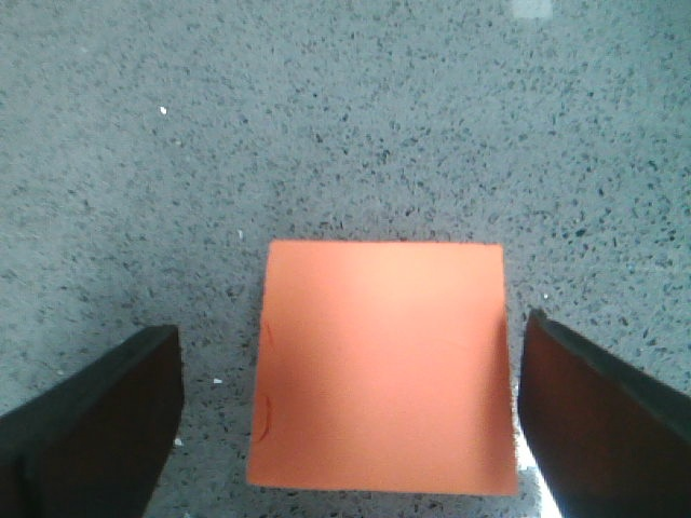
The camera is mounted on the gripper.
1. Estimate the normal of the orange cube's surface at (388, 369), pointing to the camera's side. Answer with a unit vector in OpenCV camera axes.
x=-0.07, y=-0.29, z=-0.96
